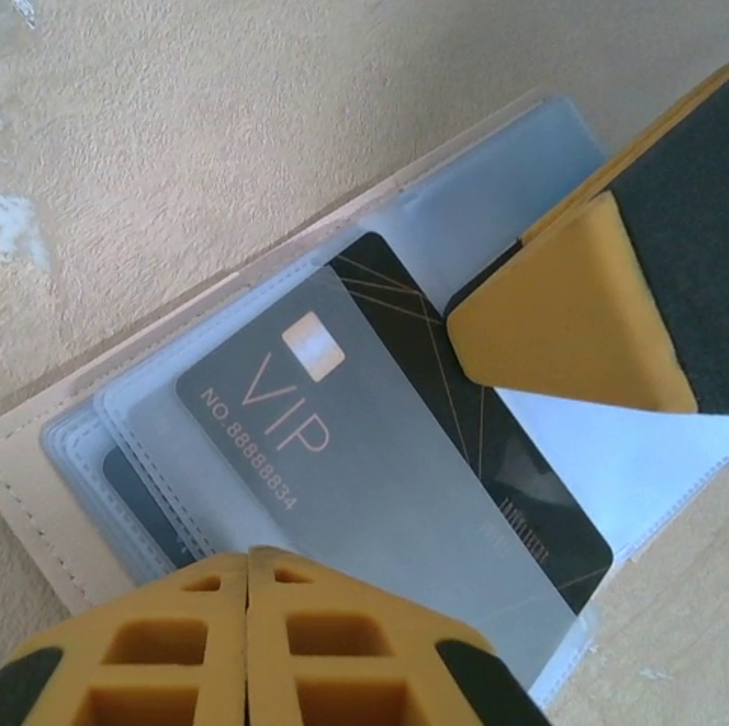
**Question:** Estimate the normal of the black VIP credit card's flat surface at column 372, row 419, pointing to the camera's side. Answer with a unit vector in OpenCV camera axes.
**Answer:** [0.49, -0.15, -0.86]

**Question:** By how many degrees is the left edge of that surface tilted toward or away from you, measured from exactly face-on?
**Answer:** toward me by 30 degrees

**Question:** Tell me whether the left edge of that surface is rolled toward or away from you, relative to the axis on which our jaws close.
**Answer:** toward me

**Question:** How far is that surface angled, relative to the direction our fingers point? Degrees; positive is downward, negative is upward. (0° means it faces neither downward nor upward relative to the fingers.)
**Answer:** -36

